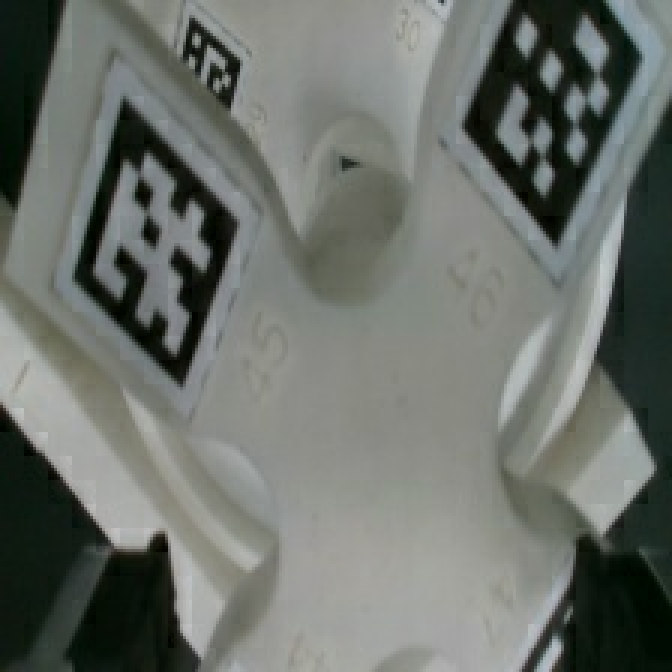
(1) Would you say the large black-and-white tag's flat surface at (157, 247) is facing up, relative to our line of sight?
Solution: no
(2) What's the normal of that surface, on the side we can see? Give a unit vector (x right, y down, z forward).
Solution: x=0.00, y=0.35, z=-0.94
